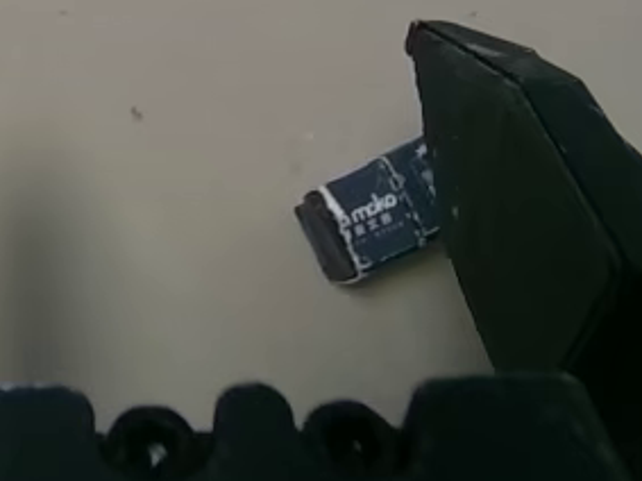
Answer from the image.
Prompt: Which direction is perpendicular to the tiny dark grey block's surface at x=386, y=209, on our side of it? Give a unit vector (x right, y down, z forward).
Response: x=0.29, y=-0.05, z=-0.96

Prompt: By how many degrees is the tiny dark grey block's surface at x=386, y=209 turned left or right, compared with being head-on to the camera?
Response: Right by 21°.

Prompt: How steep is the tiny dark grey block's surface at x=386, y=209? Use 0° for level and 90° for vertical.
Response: 7°.

